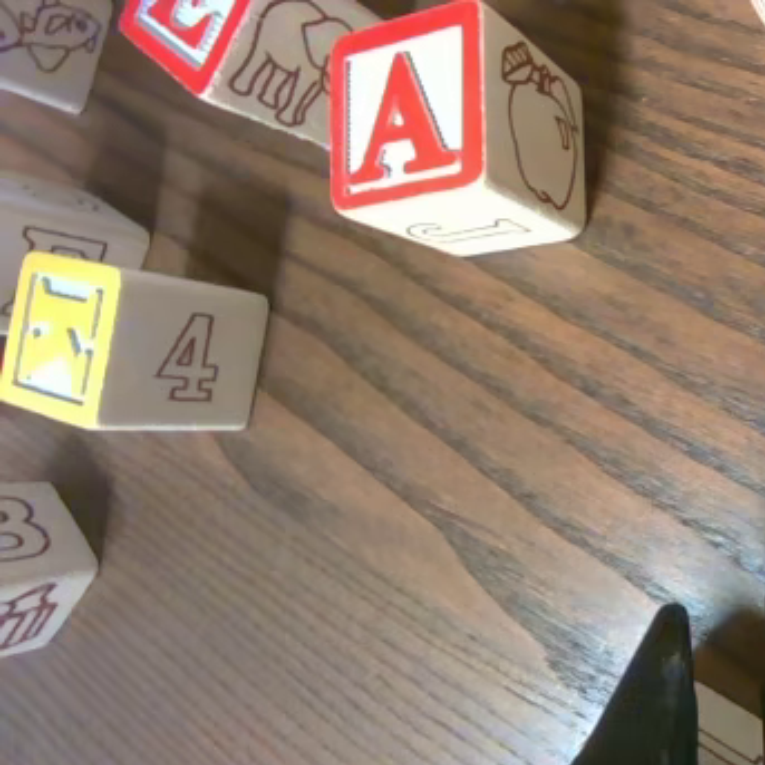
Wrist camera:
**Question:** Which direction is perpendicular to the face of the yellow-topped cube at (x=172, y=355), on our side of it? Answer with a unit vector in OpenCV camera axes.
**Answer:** (0.69, 0.17, -0.70)

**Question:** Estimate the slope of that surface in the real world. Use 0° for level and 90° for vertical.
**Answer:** 90 degrees

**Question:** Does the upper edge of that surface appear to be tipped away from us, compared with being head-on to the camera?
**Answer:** no

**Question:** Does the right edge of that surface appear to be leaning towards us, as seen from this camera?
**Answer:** no

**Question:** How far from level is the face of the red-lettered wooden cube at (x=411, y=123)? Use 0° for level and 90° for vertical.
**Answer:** 0 degrees

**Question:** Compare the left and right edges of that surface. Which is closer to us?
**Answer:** the right edge

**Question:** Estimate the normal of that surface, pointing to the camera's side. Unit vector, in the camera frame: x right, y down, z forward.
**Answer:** (-0.70, -0.06, -0.71)

